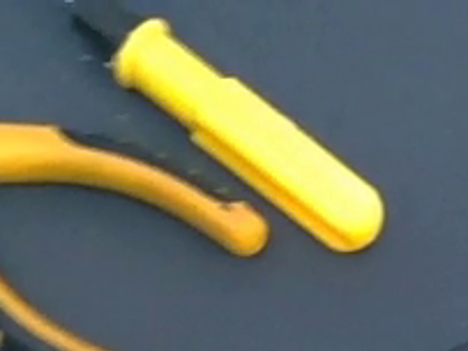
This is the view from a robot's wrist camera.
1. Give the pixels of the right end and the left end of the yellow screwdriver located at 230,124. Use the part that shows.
378,233 and 64,3
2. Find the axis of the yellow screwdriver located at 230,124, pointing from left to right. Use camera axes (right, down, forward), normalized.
x=0.80, y=0.54, z=-0.25
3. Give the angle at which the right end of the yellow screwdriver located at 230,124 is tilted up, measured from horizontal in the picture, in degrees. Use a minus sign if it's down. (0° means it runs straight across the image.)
-36
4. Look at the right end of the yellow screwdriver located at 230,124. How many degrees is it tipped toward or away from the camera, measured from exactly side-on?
16° toward.
